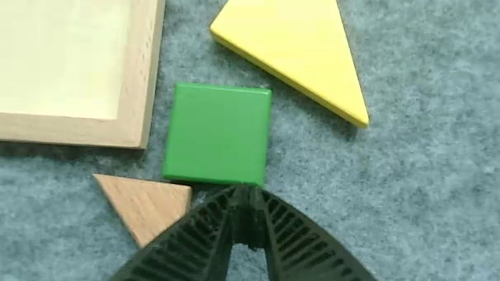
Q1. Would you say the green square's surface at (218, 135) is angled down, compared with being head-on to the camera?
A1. no

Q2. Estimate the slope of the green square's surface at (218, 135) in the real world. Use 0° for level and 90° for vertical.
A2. 3 deg

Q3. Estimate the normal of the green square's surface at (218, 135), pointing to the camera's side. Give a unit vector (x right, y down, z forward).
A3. [-0.07, -0.15, -0.99]

